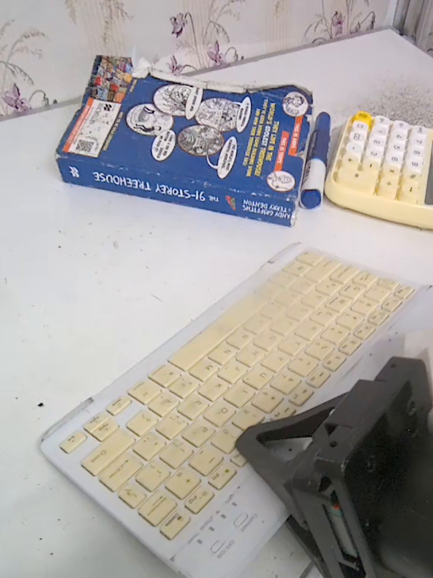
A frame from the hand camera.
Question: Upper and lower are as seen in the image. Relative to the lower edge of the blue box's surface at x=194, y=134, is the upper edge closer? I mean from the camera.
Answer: no

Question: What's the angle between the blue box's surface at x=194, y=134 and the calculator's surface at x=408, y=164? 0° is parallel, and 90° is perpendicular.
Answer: 4°

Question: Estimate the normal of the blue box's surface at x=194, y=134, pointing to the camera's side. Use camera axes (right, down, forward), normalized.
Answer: (-0.03, -0.66, -0.75)

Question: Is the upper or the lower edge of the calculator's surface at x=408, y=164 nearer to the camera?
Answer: lower

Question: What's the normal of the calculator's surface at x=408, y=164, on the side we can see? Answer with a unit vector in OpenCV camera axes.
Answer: (-0.01, -0.71, -0.70)

